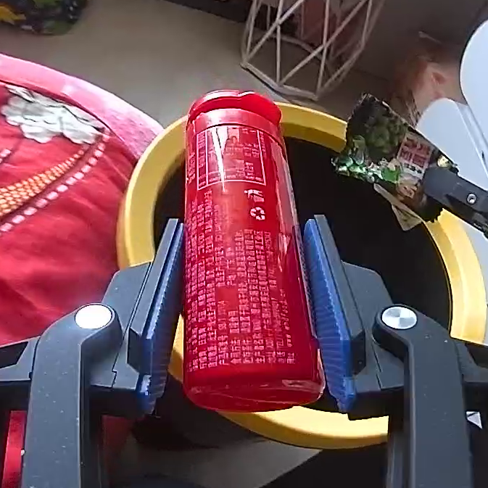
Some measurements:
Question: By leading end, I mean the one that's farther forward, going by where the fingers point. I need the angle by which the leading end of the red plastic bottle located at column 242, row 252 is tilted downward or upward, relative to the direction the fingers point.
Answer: Up by 30°.

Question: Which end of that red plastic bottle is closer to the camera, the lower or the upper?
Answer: Lower.

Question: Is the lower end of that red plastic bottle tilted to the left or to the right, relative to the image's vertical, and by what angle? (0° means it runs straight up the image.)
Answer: Right by 4°.

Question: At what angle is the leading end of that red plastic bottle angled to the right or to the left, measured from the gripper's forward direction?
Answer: Left by 4°.

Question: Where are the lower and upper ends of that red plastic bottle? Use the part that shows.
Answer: column 254, row 412 and column 231, row 90

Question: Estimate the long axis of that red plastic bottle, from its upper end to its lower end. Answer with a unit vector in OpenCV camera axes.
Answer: [0.06, 0.87, -0.50]

